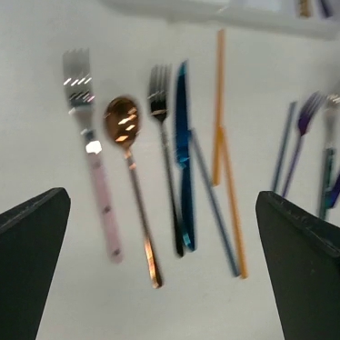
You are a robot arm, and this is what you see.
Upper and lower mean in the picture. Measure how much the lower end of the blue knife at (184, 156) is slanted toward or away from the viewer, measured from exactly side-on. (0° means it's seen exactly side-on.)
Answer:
0°
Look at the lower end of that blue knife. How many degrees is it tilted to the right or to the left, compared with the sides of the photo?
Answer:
right by 3°
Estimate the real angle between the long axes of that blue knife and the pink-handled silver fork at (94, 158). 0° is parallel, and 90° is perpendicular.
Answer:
10°
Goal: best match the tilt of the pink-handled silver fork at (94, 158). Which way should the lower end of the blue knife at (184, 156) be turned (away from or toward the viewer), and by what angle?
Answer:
turn it away from the viewer by 4°
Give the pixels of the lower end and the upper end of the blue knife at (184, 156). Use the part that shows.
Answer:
(189, 250) and (179, 61)
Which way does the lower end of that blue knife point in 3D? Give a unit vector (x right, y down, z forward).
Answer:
[0.05, 1.00, 0.03]
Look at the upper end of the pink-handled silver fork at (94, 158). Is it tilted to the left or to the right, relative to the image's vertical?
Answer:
left
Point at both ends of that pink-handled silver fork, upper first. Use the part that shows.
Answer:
(71, 51) and (117, 262)
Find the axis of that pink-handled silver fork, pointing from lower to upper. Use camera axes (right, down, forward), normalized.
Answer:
[-0.20, -0.97, -0.10]
